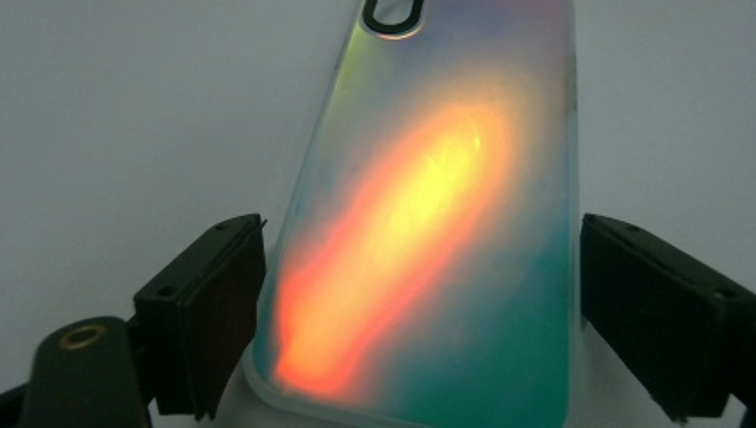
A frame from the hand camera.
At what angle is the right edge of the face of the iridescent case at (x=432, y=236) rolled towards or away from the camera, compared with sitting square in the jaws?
Away from the camera by 1 deg.
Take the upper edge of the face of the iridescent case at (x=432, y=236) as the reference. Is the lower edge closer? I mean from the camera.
Yes.
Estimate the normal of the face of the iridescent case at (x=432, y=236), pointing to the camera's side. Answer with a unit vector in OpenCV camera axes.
[0.02, -0.37, -0.93]
